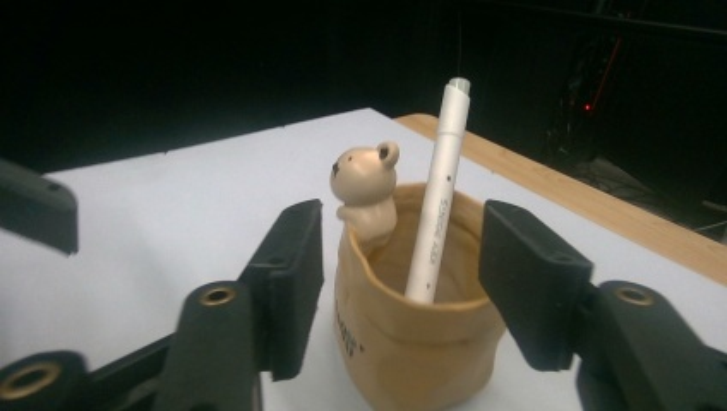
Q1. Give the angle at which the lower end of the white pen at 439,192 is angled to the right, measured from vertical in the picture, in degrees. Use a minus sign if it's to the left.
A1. -10

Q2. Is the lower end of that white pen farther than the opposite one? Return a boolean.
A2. False

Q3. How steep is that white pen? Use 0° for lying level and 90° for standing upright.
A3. 47 deg.

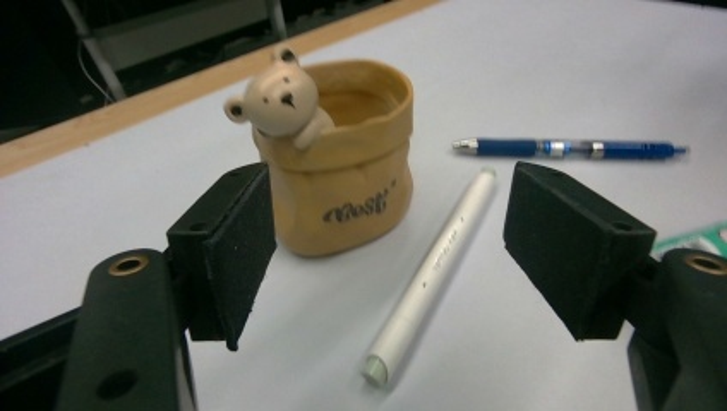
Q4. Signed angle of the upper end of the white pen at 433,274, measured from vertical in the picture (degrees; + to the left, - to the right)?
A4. -31

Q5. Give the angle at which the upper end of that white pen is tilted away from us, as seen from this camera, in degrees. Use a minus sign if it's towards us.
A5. 37

